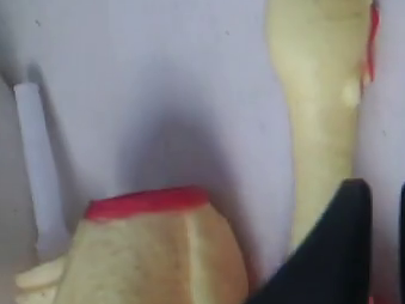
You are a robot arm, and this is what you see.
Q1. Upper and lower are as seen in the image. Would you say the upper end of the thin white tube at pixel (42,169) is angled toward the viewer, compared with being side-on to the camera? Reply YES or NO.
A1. NO

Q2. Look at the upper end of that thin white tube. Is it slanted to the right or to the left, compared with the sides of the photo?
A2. left

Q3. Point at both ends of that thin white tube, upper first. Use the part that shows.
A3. (25,82) and (58,257)

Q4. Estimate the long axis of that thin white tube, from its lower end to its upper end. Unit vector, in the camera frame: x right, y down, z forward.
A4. x=-0.26, y=-0.95, z=0.20

